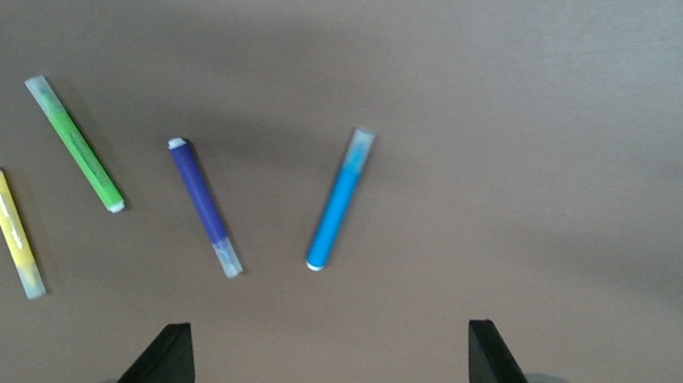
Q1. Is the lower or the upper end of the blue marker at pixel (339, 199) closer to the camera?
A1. upper

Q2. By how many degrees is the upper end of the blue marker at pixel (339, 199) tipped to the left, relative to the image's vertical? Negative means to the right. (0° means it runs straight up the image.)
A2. -21

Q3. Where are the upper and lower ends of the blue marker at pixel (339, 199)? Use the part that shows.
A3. (366, 130) and (312, 270)

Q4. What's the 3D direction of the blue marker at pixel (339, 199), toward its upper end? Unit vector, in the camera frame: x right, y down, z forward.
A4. [0.34, -0.89, -0.32]

